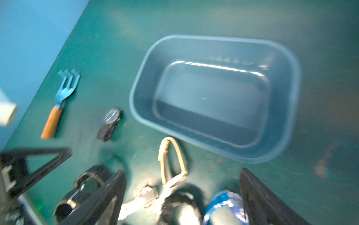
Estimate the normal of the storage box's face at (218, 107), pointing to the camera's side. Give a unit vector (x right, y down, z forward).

[-0.31, -0.24, -0.92]

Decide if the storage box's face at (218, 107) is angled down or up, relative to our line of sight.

Up.

